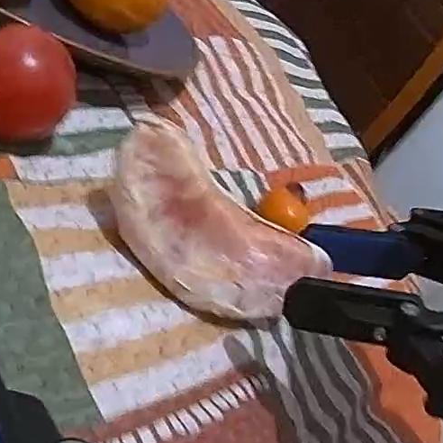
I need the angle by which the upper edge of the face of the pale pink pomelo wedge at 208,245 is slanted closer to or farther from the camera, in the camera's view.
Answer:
closer by 5 degrees
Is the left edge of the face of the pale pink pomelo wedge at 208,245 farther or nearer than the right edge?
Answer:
nearer
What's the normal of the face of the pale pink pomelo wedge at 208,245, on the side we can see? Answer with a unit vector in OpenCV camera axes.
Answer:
x=0.19, y=0.04, z=-0.98
